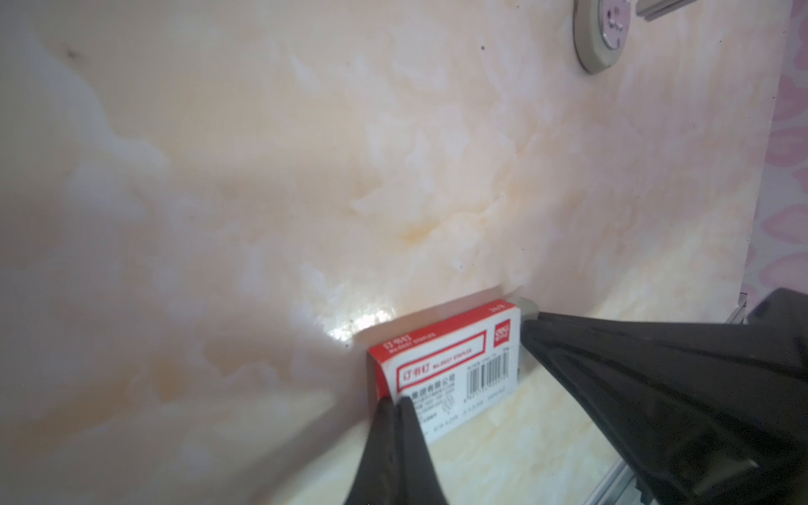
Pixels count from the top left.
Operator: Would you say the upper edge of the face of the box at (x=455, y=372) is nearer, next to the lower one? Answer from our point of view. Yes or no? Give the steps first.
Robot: Normal (right, down, forward): (0.55, 0.12, -0.82)
Result: Yes.
